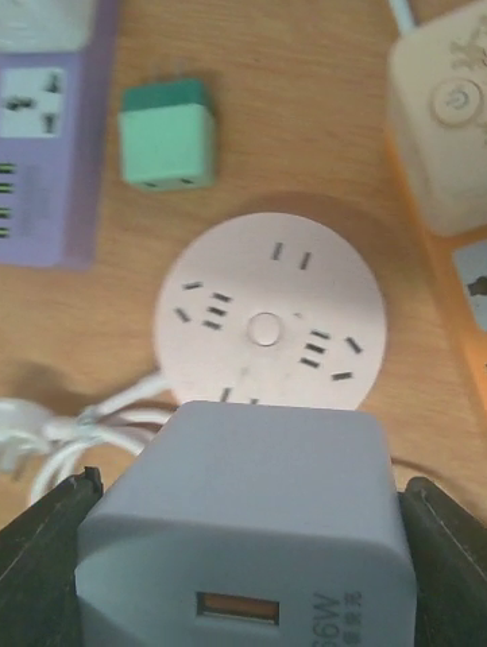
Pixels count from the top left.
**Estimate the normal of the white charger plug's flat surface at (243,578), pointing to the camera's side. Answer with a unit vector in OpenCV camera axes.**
[-0.15, 0.14, -0.98]

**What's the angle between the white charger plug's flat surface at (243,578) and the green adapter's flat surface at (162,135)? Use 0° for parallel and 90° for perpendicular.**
8 degrees

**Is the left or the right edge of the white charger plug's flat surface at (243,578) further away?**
the left edge

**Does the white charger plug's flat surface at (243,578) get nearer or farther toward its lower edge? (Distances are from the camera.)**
farther

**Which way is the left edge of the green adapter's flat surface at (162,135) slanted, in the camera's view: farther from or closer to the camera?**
farther from the camera

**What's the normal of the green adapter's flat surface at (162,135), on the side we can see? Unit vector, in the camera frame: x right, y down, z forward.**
[-0.21, 0.01, -0.98]

